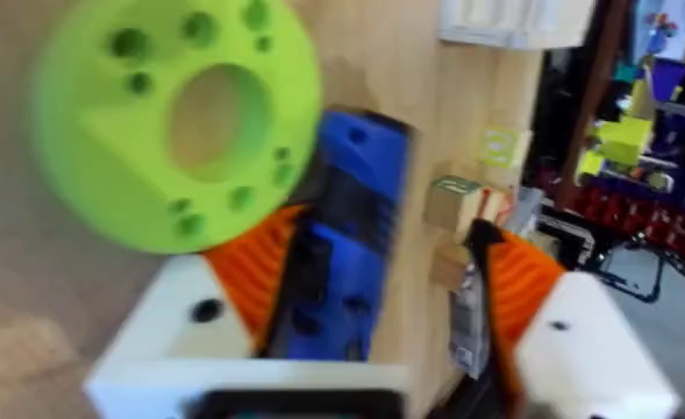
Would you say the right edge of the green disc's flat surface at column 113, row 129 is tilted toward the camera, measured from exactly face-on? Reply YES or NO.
NO
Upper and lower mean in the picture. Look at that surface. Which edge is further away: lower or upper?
Lower.
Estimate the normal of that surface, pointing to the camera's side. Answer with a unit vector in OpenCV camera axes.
[0.72, 0.36, -0.60]
